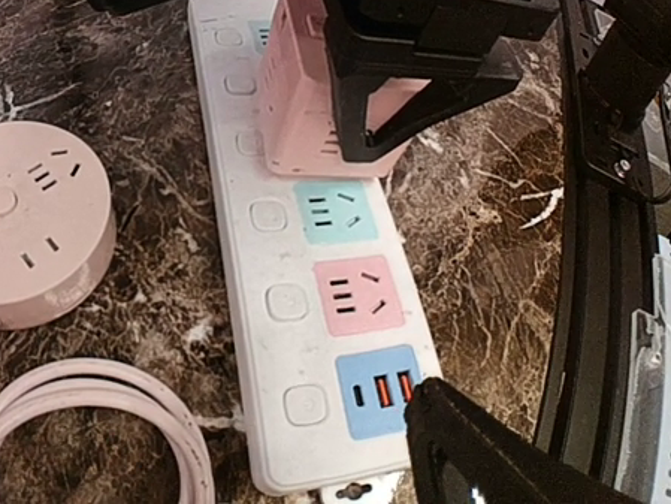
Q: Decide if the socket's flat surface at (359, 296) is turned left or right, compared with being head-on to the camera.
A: Right
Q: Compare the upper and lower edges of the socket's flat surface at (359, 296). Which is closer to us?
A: The lower edge
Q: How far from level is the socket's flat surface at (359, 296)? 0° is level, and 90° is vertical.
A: 0°
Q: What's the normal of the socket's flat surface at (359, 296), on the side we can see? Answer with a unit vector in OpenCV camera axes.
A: (0.27, -0.49, -0.83)
